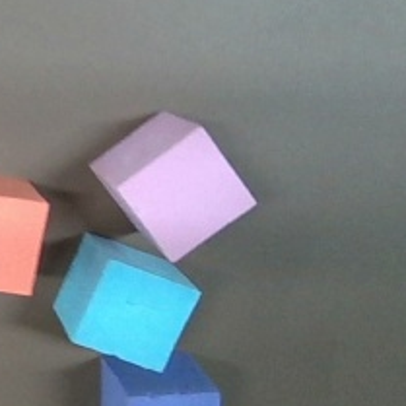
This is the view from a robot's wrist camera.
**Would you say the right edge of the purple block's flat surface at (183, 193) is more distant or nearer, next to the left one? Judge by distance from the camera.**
More distant.

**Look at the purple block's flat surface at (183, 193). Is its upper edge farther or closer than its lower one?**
Closer.

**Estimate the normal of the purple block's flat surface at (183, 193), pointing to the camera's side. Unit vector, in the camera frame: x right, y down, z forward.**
(0.37, 0.24, -0.90)

